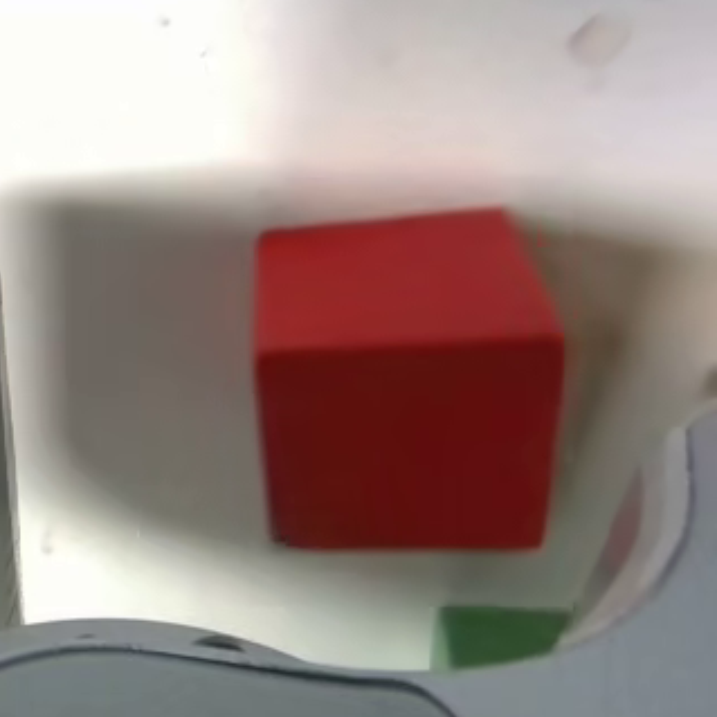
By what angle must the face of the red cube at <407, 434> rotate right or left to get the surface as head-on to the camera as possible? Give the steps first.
Normal (right, down, forward): [0.09, 0.51, -0.85]
Result: turn it left by 8°
